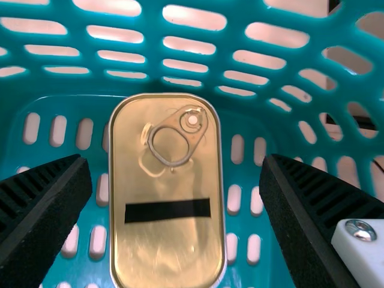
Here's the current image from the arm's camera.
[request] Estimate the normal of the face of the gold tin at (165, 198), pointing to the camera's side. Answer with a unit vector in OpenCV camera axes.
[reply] x=0.13, y=-0.08, z=-0.99
